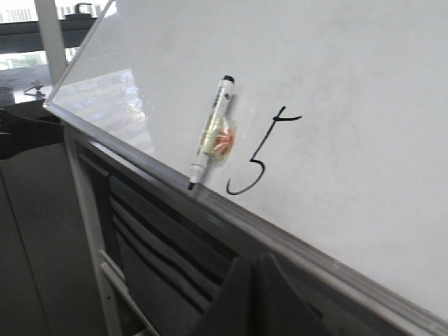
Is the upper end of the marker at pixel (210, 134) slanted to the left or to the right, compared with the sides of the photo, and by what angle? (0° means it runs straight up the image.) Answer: right by 19 degrees
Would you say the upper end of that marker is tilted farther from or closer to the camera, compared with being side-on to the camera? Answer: farther
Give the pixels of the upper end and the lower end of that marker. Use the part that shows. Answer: (230, 76) and (191, 190)
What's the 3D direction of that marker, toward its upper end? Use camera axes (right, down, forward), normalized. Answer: [0.30, -0.93, 0.21]
